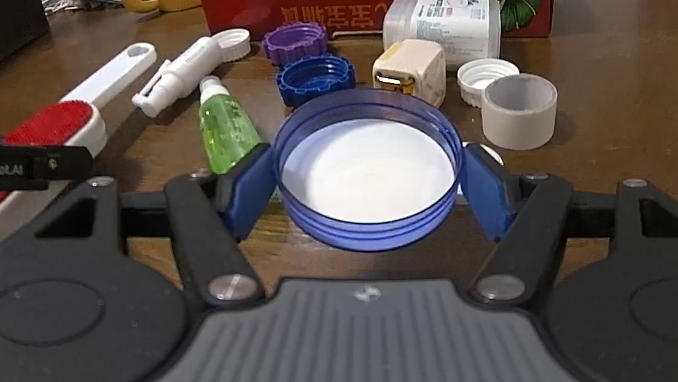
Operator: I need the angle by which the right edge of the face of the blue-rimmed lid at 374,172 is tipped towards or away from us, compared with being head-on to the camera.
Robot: 0°
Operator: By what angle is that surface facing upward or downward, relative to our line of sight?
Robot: up by 41°
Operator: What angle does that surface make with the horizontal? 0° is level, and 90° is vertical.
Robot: 10°
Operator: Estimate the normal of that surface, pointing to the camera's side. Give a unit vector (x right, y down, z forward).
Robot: (-0.05, -0.62, -0.78)
